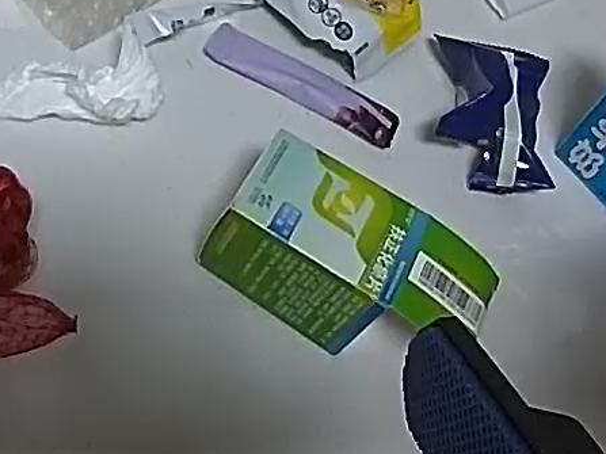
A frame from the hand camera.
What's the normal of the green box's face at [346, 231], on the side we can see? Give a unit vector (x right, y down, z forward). (0.34, -0.43, -0.83)
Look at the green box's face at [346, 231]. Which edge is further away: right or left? The right edge.
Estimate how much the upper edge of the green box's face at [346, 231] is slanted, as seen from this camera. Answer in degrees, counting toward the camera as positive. -28
